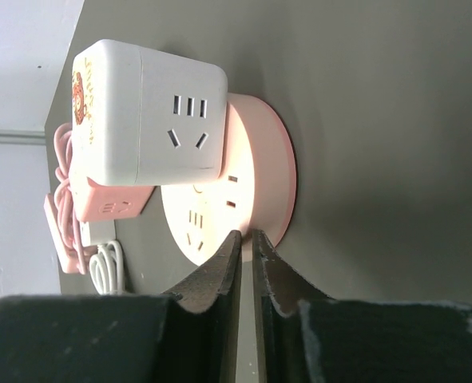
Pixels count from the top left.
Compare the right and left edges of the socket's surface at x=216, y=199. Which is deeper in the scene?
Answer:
Left
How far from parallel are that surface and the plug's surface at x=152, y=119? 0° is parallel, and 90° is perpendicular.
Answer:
87°
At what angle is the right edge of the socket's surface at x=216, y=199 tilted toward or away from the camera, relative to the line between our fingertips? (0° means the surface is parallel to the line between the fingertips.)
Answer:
Toward by 50°
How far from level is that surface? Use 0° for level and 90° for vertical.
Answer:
1°
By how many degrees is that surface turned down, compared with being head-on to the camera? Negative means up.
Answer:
5
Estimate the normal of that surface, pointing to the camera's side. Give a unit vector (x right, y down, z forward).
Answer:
[-0.80, 0.03, -0.61]
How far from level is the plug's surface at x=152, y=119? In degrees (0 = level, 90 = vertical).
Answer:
86°
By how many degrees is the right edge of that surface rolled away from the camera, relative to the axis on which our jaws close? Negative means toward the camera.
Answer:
36
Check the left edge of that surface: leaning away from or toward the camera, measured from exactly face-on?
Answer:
Toward
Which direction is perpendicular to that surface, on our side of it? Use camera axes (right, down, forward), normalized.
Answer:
[0.55, 0.21, -0.81]
